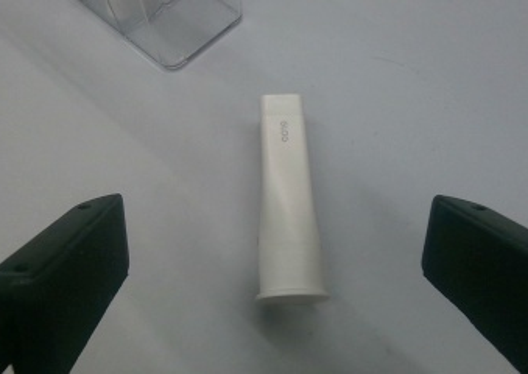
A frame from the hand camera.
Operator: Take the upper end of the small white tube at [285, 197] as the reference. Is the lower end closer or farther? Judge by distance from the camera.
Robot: Closer
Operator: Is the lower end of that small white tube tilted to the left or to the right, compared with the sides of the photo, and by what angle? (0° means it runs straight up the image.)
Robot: Right by 3°
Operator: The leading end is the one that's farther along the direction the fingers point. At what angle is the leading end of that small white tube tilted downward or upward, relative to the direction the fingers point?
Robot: Up by 46°
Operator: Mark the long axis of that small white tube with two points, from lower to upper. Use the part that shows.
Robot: [290, 303] and [280, 94]
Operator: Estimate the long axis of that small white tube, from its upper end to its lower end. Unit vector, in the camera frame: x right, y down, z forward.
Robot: (0.02, 0.90, -0.44)
